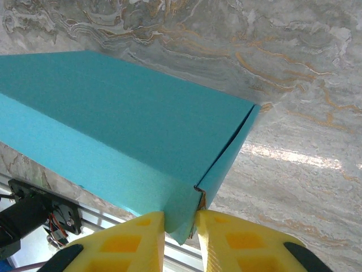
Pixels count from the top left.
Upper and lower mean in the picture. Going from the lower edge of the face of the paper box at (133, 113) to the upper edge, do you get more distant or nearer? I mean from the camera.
More distant
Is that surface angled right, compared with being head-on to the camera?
Yep
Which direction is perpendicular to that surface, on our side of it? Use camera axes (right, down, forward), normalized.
x=0.18, y=-0.86, z=-0.48
